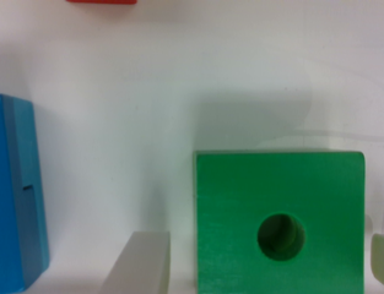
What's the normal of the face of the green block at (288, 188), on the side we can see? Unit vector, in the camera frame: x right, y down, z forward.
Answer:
(0.01, 0.04, -1.00)
